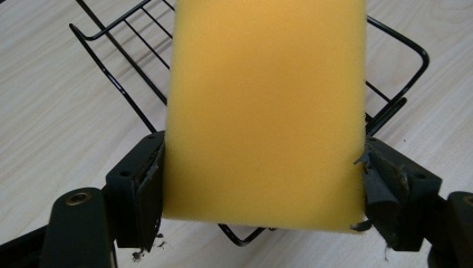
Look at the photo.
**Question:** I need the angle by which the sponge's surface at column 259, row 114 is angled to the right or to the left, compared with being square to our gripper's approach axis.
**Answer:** left by 2°

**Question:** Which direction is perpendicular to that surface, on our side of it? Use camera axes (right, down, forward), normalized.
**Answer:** [-0.03, -0.03, -1.00]

